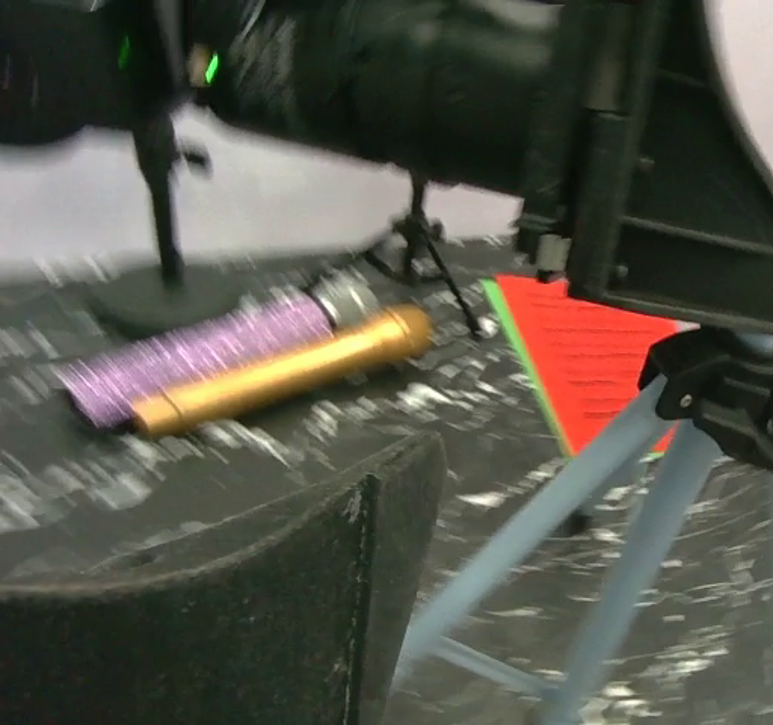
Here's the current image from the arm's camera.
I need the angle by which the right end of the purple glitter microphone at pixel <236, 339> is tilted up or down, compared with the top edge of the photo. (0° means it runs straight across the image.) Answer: 19 degrees up
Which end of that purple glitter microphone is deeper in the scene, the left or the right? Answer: right
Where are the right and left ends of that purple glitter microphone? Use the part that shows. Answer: <372, 293> and <69, 396>
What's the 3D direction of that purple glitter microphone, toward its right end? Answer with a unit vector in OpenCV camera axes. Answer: [0.78, -0.36, 0.51]
